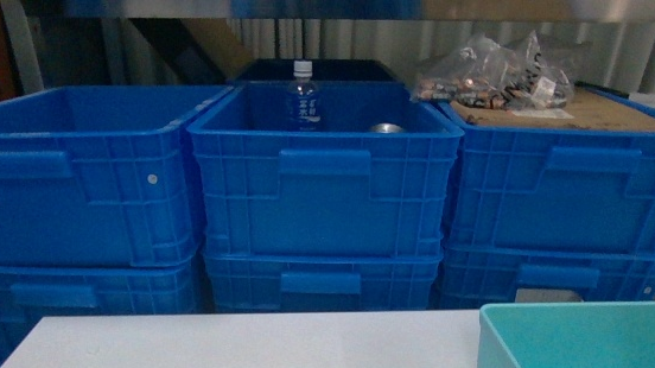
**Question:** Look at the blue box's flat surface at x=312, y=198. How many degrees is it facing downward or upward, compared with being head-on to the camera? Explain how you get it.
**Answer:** Normal (right, down, forward): x=0.01, y=0.34, z=-0.94
Result: Downward by 22 degrees.

